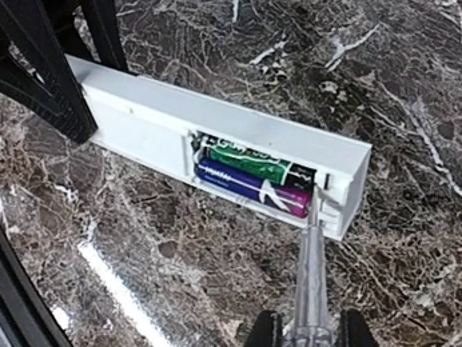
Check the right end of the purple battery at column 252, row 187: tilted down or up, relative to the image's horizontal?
down

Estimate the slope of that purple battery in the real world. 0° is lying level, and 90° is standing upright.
4°

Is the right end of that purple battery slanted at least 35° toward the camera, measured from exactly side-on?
no

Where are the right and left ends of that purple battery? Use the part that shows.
column 309, row 208 and column 197, row 165

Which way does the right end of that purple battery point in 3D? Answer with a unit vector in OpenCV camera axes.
[0.86, 0.33, -0.40]

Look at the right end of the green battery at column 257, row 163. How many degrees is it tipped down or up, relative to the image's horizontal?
19° down

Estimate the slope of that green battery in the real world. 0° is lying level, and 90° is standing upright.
4°

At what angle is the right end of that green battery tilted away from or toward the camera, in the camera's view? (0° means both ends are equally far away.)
21° toward

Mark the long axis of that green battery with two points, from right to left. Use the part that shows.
column 314, row 183 and column 202, row 143

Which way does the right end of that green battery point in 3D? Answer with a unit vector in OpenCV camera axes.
[0.86, 0.32, -0.40]

